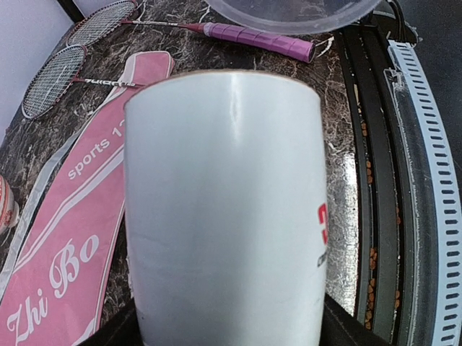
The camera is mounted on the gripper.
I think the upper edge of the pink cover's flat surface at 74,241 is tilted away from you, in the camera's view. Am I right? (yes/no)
yes
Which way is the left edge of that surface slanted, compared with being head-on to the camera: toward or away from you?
away
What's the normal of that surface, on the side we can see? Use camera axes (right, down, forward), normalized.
x=-0.19, y=-0.36, z=-0.91
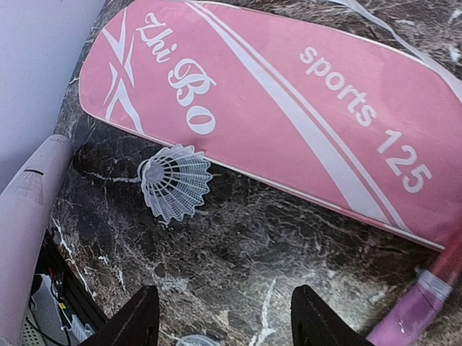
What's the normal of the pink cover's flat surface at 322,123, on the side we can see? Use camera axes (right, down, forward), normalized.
x=-0.54, y=-0.08, z=-0.84
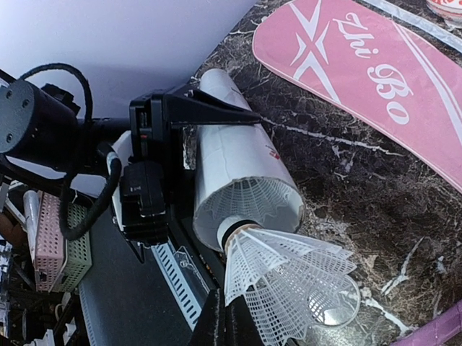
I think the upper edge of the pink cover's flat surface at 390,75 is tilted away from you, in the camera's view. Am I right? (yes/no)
yes
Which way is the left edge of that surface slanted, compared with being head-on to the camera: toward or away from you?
away
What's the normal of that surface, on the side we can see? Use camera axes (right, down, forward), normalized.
x=-0.63, y=-0.36, z=-0.69
